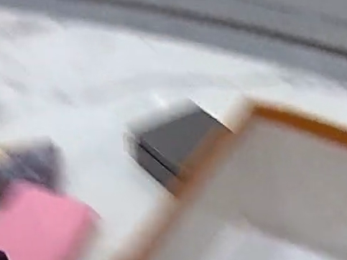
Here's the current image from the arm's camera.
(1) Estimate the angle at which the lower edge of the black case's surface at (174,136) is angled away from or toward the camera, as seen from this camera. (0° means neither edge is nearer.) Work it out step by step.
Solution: Normal (right, down, forward): (0.01, -0.81, -0.59)
Result: 53 degrees toward
